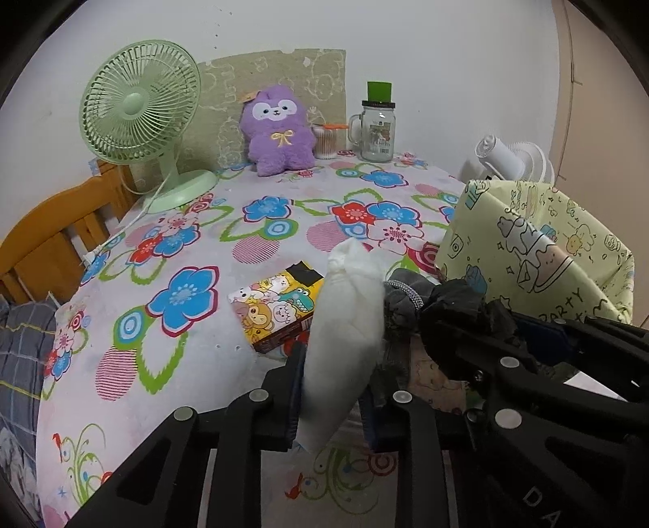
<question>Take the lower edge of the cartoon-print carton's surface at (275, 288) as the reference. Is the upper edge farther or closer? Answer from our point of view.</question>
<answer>farther</answer>
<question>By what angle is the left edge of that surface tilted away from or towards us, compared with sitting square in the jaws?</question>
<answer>away from us by 3 degrees</answer>
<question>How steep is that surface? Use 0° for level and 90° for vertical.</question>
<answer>1 degree</answer>
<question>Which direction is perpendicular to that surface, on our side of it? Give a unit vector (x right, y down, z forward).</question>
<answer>(-0.04, -0.78, -0.62)</answer>
